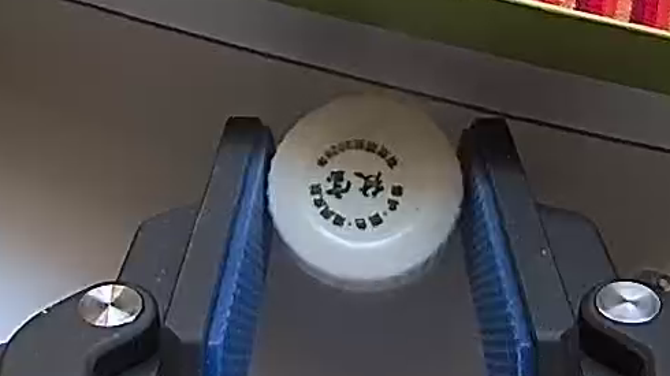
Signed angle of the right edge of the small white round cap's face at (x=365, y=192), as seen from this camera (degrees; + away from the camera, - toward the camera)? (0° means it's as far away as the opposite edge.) -2
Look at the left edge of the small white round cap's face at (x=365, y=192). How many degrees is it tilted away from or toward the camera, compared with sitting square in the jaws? 3 deg away
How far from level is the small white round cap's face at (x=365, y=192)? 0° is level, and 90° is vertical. 1 deg
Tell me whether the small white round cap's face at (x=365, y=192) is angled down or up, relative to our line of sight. up
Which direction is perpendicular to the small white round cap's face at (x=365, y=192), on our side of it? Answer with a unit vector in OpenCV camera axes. [-0.07, -0.30, -0.95]
